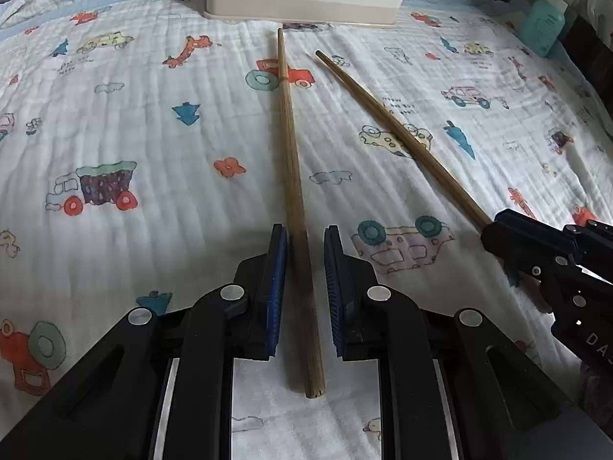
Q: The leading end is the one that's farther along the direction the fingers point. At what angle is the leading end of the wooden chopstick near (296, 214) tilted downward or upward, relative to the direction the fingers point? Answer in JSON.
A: {"direction": "up", "degrees": 40}
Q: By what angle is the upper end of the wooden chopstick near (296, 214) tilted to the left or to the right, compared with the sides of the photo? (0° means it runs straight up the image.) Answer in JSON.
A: {"direction": "left", "degrees": 6}
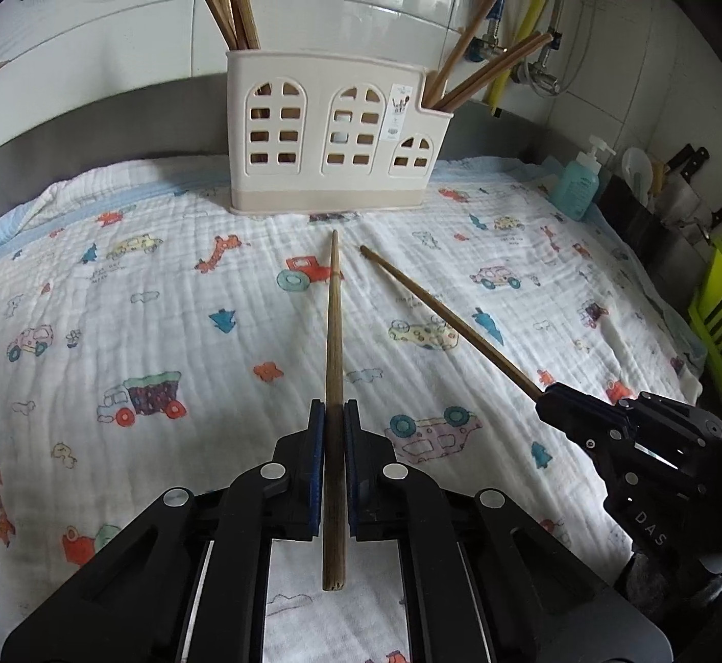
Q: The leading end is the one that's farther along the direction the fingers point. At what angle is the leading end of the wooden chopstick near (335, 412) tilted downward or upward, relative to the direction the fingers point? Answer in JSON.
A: {"direction": "up", "degrees": 26}
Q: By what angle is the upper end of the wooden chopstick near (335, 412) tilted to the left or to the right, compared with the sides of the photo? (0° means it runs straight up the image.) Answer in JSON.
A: {"direction": "none", "degrees": 0}
